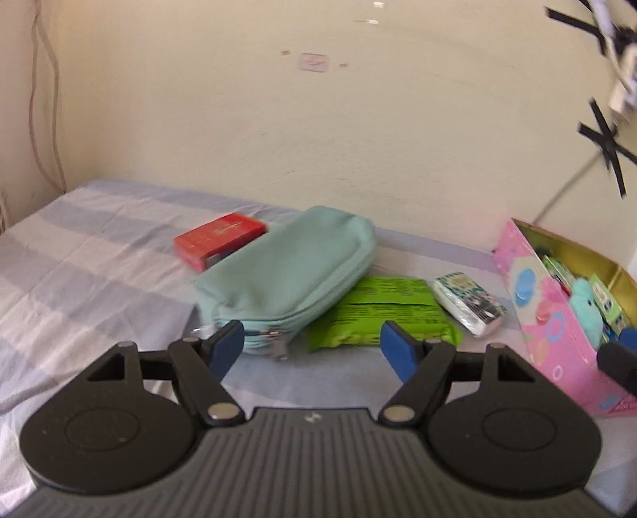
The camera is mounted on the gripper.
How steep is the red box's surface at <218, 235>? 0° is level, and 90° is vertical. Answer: 4 degrees
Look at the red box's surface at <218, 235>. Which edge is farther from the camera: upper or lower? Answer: Upper
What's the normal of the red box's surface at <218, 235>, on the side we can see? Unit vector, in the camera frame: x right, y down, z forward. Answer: x=0.08, y=-0.84, z=-0.54
